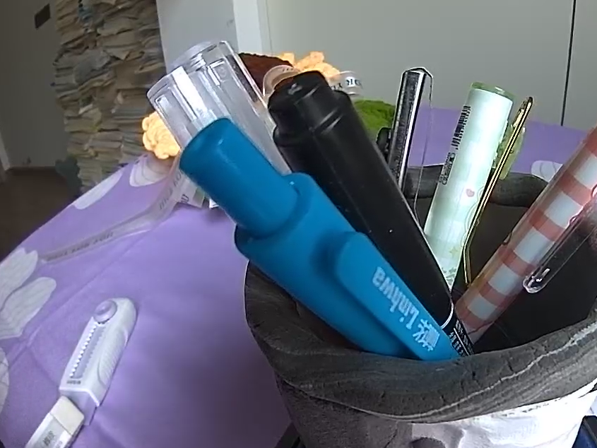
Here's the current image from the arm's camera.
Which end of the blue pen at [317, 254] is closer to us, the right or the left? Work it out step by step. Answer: Ends: right [446, 371]; left [194, 135]
Axis, left to right (right, down, forward): [0.65, 0.63, 0.42]
Result: Left.
